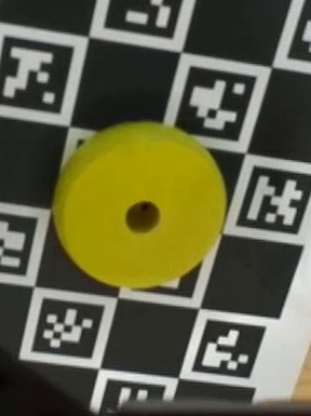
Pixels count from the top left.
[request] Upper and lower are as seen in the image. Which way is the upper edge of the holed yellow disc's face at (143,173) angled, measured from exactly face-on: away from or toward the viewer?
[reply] toward the viewer
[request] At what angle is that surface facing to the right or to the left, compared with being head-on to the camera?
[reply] to the right by 13°
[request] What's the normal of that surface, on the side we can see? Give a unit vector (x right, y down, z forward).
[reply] (0.22, 0.40, -0.89)
